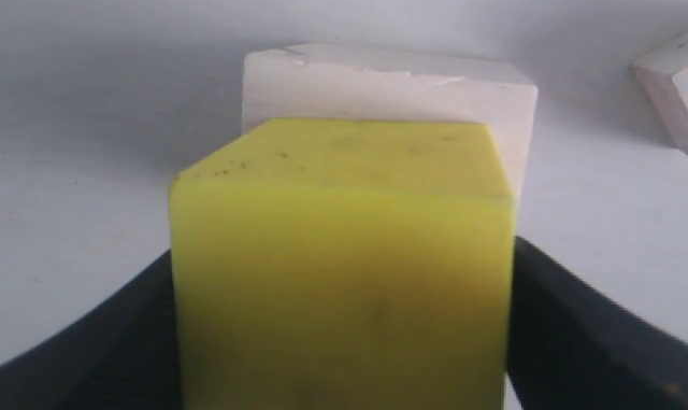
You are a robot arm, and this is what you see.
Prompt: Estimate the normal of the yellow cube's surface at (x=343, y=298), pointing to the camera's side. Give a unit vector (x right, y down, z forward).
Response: x=-0.10, y=0.29, z=-0.95

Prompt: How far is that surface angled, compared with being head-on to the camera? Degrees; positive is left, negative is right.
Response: 6

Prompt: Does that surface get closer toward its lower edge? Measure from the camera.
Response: No.

